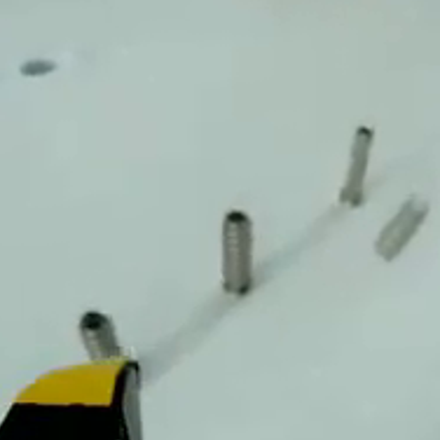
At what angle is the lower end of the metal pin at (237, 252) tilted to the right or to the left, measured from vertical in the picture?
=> 0 degrees
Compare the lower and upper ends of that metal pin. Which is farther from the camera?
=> the lower end
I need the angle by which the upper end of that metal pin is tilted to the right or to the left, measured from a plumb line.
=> 0 degrees
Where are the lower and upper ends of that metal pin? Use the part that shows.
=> (237, 293) and (237, 212)
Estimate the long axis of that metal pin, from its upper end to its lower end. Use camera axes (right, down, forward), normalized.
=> [0.01, 0.70, 0.71]
